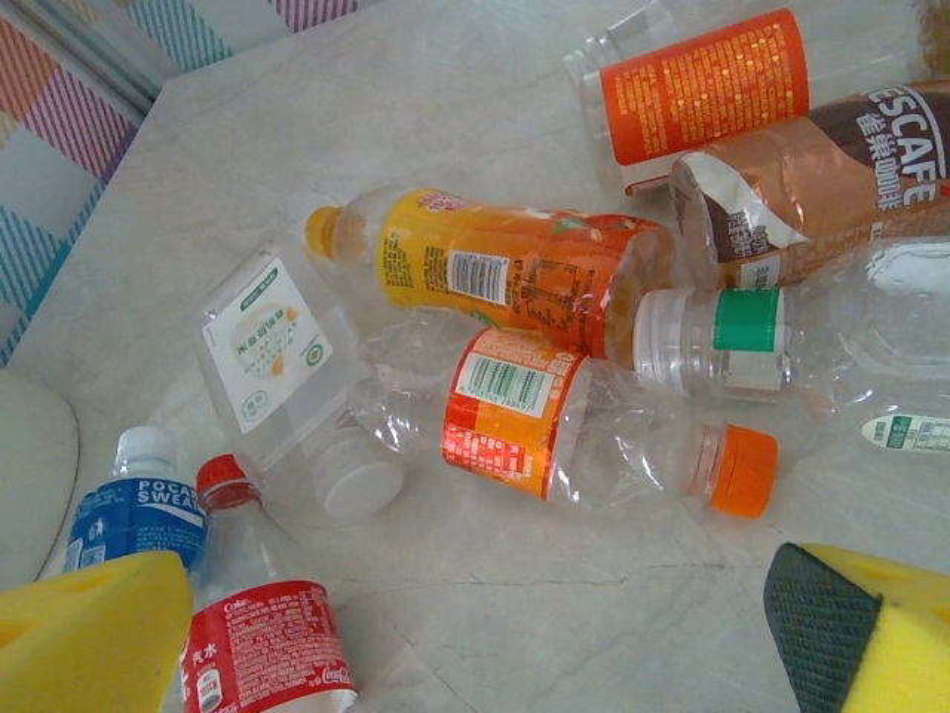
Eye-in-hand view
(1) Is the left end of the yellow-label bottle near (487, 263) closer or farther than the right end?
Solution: farther
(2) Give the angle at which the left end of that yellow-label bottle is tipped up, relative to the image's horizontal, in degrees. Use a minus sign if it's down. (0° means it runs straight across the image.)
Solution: 12
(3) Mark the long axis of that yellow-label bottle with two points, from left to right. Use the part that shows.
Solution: (308, 227) and (665, 300)
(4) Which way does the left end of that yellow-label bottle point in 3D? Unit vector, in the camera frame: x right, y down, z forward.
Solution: (-0.77, -0.26, 0.59)
